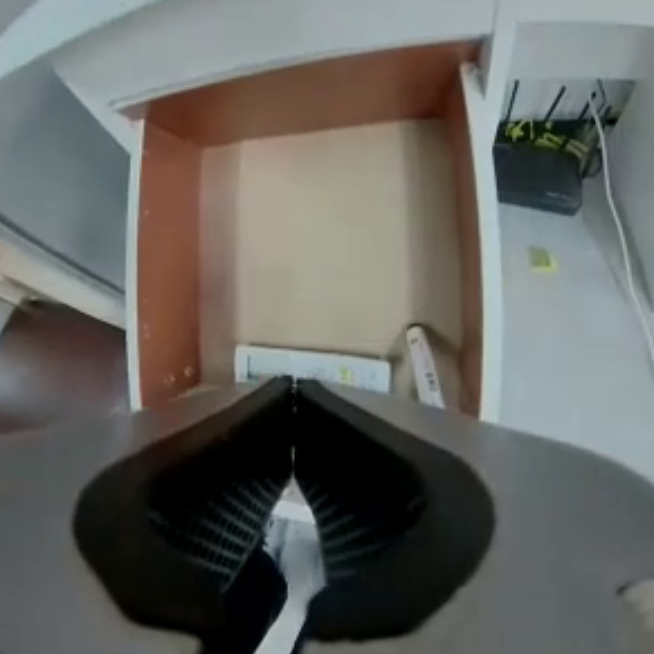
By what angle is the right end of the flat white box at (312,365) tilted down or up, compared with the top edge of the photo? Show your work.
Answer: Ends: right (392,372); left (234,356)
Result: 6 degrees down
